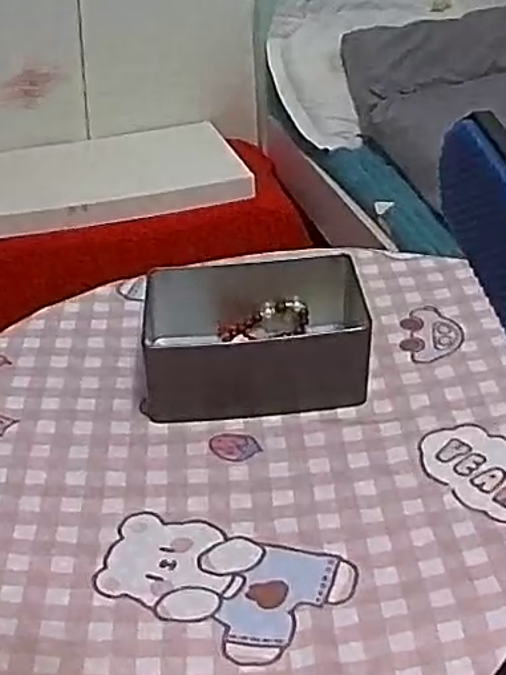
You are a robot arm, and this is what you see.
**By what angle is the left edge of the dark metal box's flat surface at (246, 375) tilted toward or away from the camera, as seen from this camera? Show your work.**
Normal (right, down, forward): x=0.08, y=0.60, z=-0.80
Result: 5° toward the camera

